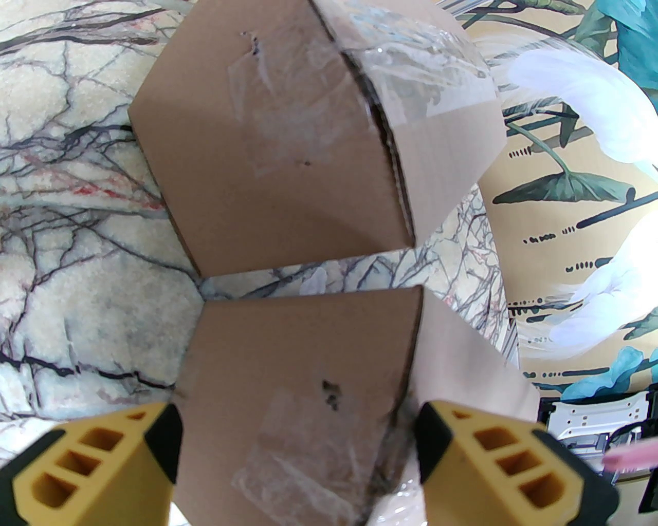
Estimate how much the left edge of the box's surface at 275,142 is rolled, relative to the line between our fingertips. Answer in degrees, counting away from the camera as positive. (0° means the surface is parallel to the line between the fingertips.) 42
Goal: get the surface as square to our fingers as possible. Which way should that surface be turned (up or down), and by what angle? Turn it up by 10 degrees
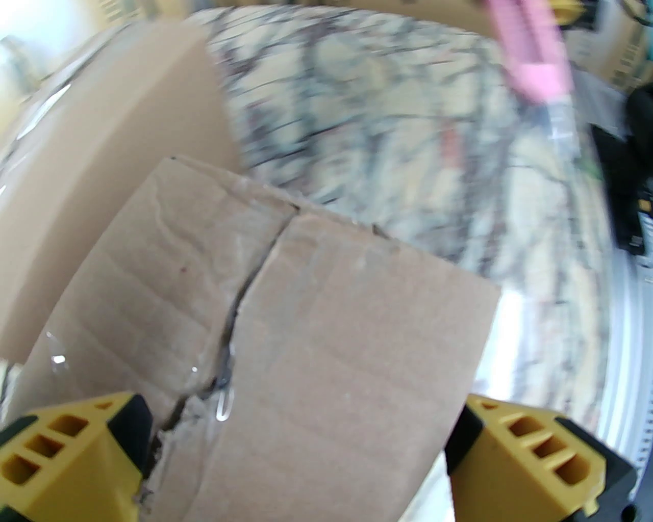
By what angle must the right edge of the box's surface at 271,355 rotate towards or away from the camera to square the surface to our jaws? Turn it away from the camera by 9 degrees
